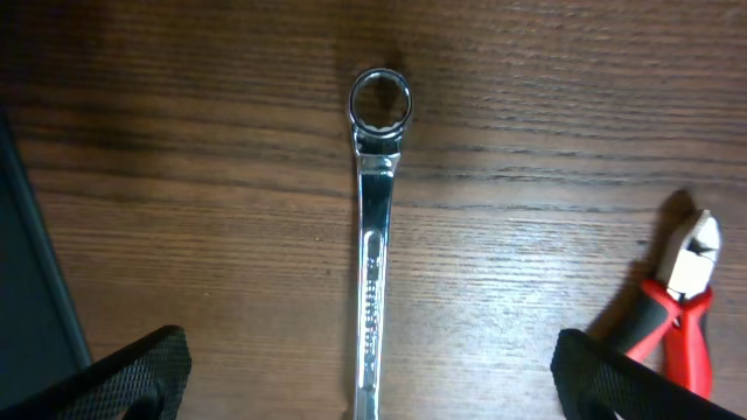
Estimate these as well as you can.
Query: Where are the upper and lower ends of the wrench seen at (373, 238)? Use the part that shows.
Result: (380, 68) and (365, 419)
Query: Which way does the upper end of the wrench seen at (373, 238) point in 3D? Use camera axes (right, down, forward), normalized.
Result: (0.04, -0.91, -0.42)
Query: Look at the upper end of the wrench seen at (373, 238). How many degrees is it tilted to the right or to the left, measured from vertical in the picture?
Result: 3 degrees right
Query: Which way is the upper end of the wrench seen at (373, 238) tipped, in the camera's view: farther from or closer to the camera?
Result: closer
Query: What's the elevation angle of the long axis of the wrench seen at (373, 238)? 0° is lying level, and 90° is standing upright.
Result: 0 degrees
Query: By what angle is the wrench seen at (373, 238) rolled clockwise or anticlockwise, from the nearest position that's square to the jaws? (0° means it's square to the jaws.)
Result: 2 degrees clockwise
